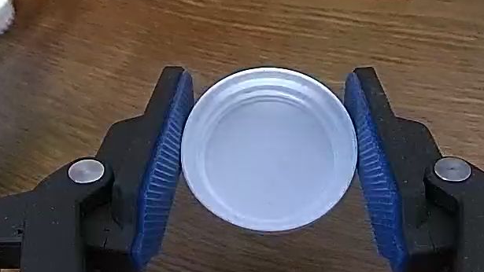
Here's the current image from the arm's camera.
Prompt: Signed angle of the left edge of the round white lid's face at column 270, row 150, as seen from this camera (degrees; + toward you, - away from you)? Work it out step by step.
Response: Normal (right, down, forward): [-0.07, -0.26, -0.96]
Result: -1

